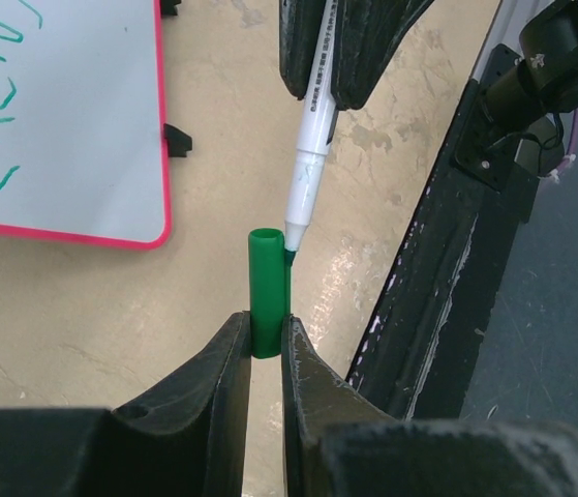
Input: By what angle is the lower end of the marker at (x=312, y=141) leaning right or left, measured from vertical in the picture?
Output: left by 9°
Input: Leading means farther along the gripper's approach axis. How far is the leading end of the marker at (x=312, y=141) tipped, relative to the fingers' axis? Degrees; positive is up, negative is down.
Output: 60
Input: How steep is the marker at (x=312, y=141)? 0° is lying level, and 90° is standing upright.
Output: 36°
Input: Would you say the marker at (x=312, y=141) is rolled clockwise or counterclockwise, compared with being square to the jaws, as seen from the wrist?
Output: clockwise
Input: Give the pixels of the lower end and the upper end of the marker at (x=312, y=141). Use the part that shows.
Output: (x=292, y=265) and (x=335, y=0)
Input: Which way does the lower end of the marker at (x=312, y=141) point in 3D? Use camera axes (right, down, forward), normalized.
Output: (-0.15, 0.94, 0.31)
